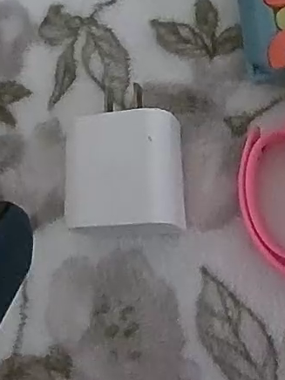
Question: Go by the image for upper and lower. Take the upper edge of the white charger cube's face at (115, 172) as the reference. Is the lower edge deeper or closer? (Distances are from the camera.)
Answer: closer

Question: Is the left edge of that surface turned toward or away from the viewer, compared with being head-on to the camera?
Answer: away

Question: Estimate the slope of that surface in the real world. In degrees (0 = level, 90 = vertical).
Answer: 1 degree

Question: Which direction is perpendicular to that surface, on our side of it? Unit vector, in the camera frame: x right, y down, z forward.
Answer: x=-0.34, y=-0.17, z=-0.92

